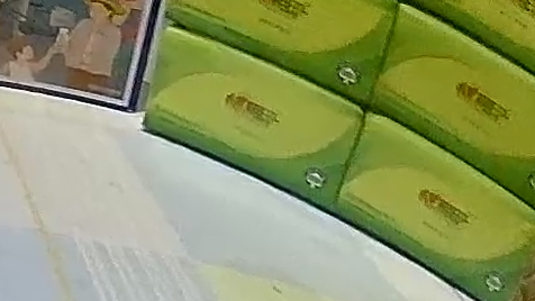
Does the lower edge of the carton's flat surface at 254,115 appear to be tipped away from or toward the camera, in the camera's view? Away from the camera
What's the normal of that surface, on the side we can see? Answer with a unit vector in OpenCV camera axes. (-0.12, 0.23, -0.96)
